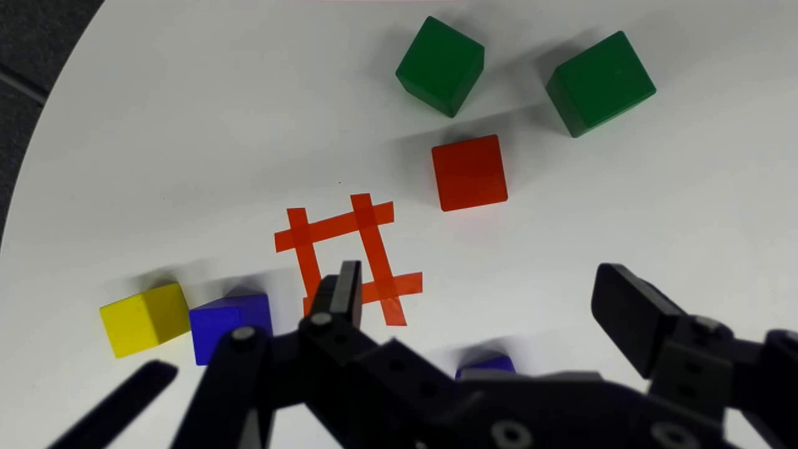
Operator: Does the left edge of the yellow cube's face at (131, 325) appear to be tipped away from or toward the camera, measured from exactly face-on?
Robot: Away from the camera.
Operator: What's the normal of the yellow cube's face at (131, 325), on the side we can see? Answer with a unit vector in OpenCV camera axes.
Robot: [-0.16, 0.06, -0.98]
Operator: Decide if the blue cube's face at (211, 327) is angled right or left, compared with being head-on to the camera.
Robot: Left.
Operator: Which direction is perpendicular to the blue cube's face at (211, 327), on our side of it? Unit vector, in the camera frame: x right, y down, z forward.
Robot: [-0.17, 0.06, -0.98]
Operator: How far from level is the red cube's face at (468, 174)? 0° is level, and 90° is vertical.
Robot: 1 degree.
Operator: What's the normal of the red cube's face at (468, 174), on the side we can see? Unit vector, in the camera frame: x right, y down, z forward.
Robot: [-0.19, 0.08, -0.98]
